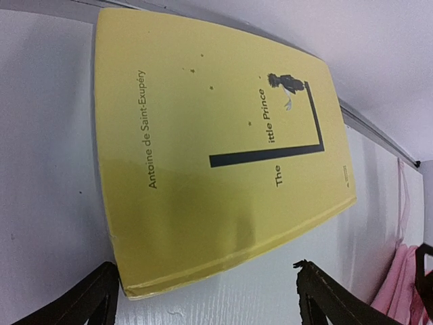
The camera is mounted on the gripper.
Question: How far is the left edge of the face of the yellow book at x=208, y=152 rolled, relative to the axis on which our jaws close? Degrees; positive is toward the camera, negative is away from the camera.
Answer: 30

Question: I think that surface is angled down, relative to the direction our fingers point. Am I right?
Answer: no

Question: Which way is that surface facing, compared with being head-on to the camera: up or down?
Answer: up

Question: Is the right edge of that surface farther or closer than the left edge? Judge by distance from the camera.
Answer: farther

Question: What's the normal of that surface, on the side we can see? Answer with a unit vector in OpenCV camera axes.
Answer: [0.52, -0.14, -0.84]

